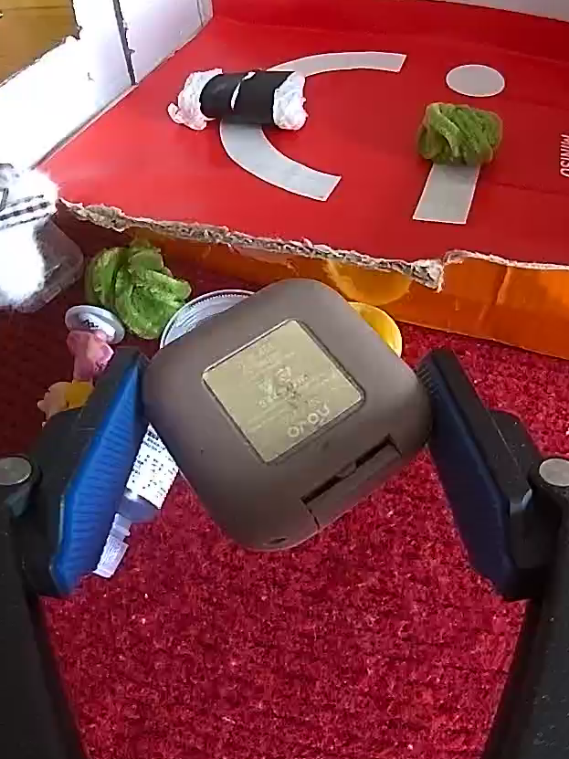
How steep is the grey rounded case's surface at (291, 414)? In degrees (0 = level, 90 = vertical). 6°
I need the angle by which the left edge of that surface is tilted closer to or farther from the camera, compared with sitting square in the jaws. Farther by 2°
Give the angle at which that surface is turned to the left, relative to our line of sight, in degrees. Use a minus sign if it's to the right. 1
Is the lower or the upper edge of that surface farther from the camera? Upper
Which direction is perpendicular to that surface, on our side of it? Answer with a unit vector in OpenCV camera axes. [-0.02, -0.43, -0.90]
